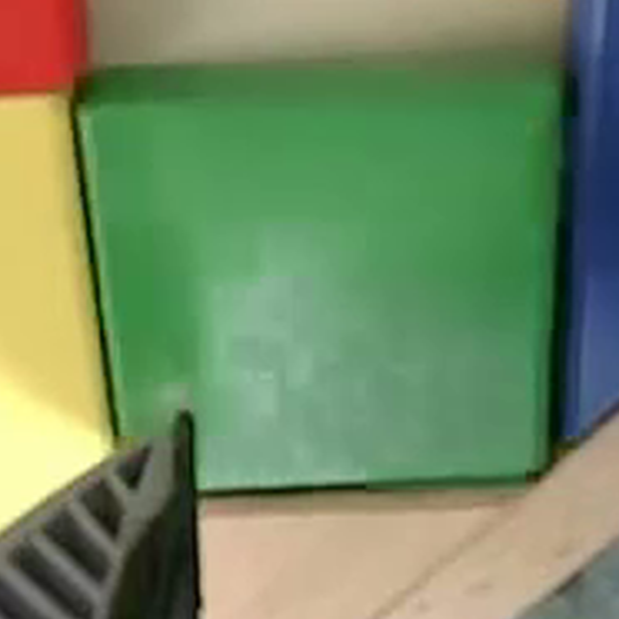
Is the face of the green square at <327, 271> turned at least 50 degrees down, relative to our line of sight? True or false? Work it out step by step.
Normal (right, down, forward): (0.01, 0.49, -0.87)
Result: False
